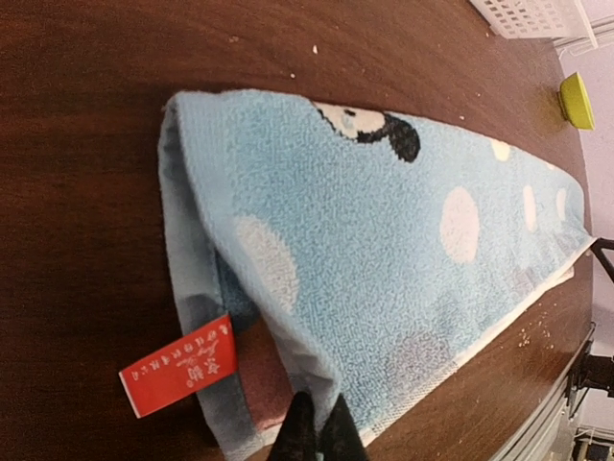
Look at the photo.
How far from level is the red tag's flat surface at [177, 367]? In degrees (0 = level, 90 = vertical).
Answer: 12°
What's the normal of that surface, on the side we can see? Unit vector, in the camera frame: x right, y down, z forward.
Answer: (0.37, 0.02, -0.93)
